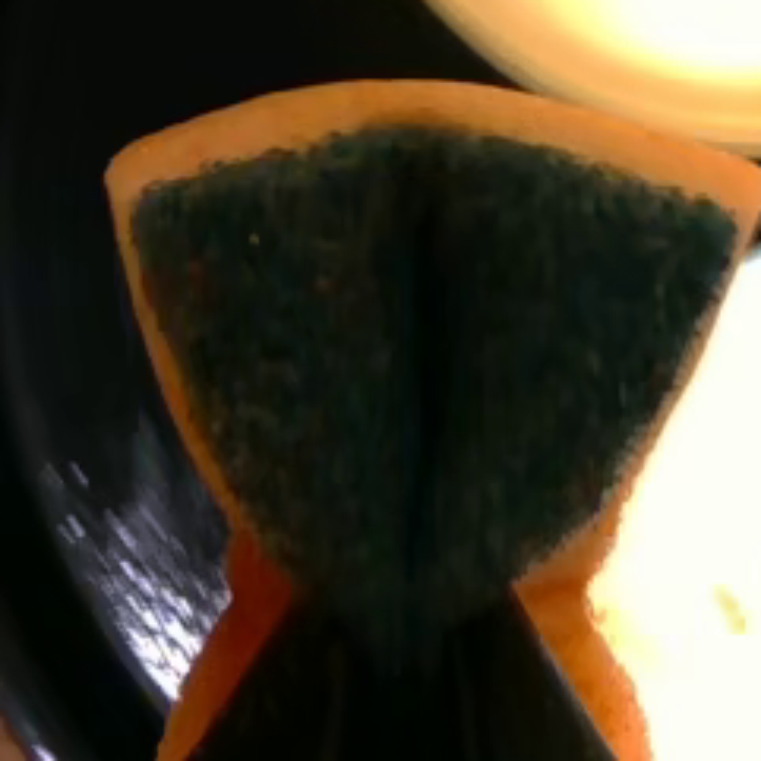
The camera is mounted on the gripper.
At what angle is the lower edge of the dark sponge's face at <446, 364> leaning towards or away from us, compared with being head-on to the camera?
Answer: 7 deg away from us.
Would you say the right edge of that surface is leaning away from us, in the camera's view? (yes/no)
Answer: Yes.
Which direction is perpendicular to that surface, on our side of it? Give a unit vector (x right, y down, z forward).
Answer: x=0.09, y=0.14, z=-0.99
